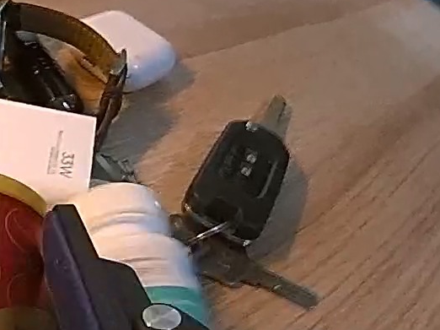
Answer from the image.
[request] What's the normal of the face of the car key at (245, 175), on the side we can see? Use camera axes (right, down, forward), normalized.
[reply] [0.37, -0.69, -0.62]
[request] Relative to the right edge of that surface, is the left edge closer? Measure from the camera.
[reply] yes
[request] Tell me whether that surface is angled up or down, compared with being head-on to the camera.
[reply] up
